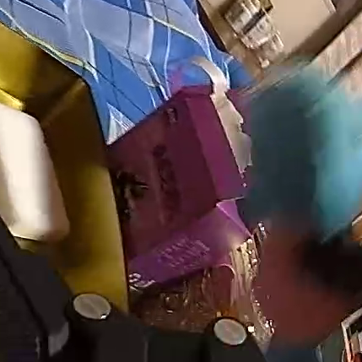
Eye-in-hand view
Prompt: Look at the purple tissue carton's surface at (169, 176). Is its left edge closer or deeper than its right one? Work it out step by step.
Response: Normal (right, down, forward): x=-0.50, y=-0.43, z=-0.75
Result: Deeper.

